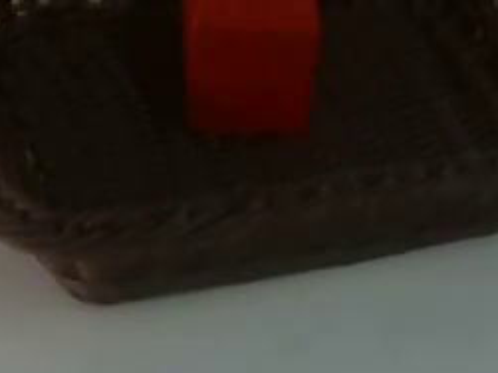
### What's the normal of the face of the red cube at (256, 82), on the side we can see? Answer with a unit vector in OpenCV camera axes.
x=0.07, y=0.71, z=-0.70

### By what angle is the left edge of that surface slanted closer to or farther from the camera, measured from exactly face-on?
5° closer

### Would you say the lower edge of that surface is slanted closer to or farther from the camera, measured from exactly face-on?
farther

